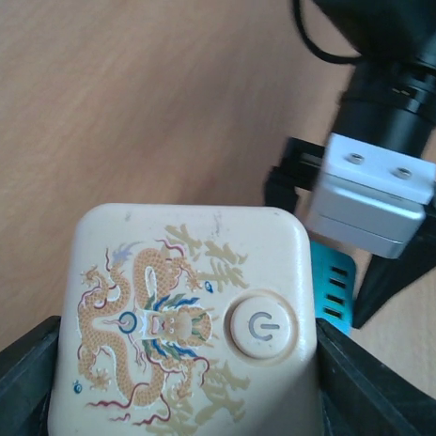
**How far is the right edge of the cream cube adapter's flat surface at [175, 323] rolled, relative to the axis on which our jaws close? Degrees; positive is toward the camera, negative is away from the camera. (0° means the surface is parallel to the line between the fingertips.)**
1

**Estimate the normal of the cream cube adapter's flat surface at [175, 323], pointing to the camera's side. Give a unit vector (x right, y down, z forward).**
x=0.05, y=-0.31, z=-0.95

